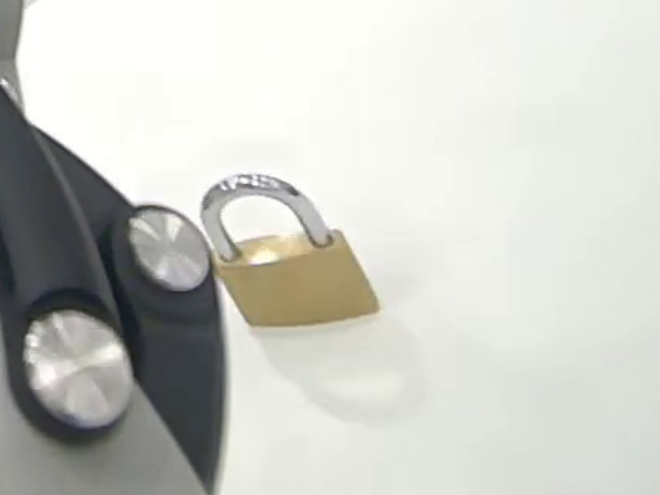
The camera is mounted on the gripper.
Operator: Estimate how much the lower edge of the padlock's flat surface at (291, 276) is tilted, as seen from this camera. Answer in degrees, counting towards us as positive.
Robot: -43
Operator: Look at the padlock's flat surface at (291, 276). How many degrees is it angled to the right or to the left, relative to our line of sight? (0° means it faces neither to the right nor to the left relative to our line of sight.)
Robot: 0 deg
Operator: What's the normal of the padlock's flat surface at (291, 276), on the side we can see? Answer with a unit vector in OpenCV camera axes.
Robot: x=0.04, y=0.66, z=-0.75
